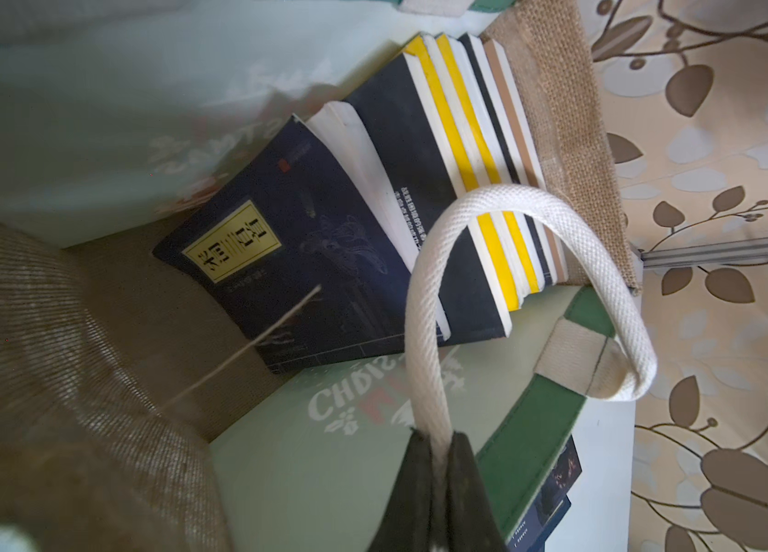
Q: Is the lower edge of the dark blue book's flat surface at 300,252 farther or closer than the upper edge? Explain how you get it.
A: Normal (right, down, forward): (-0.46, 0.50, -0.73)
Result: Farther
